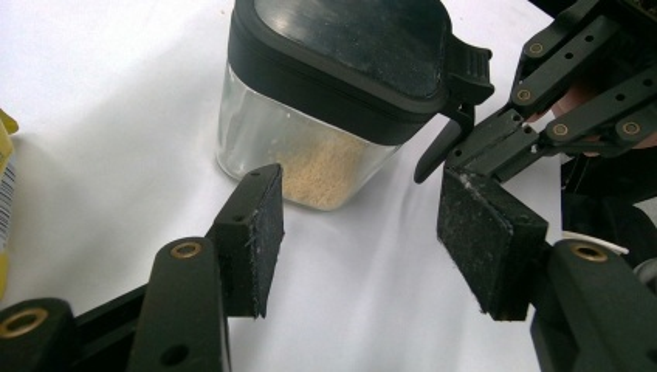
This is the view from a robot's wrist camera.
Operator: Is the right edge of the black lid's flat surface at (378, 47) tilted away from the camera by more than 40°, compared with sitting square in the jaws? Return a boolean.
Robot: false
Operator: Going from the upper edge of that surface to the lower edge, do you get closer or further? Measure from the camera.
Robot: closer
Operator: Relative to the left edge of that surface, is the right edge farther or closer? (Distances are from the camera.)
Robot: farther
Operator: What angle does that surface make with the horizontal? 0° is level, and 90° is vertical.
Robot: 2°
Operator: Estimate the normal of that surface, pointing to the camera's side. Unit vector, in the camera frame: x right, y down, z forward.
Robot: (0.33, -0.41, -0.85)
